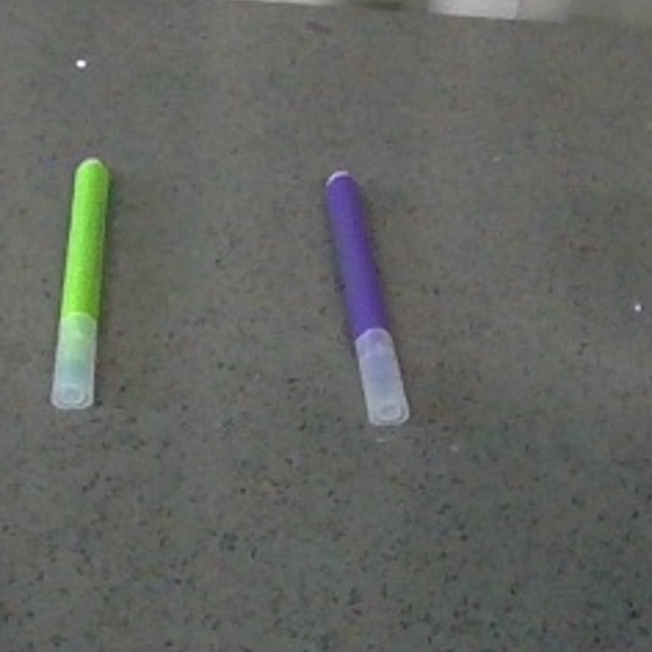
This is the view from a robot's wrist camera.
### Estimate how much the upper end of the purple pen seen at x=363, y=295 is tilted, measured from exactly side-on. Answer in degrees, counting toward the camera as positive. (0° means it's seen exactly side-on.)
-40

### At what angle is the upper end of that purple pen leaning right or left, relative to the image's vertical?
left by 12 degrees

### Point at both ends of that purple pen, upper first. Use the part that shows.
x=338, y=172 and x=390, y=425

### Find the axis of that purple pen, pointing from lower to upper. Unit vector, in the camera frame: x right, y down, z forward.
x=-0.12, y=-0.77, z=0.62

